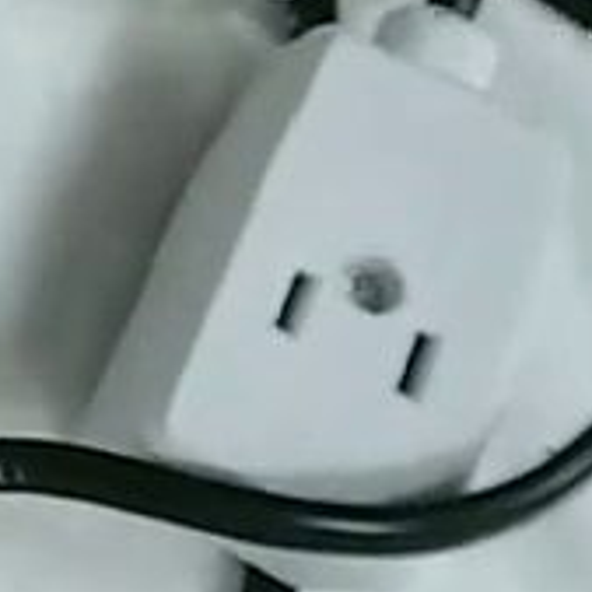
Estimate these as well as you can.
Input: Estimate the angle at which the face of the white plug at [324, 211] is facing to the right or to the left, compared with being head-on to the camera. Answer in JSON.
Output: {"direction": "right", "degrees": 28}
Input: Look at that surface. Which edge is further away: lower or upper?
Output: The upper edge.
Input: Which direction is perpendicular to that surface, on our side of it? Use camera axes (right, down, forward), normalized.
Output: x=0.45, y=-0.19, z=-0.87
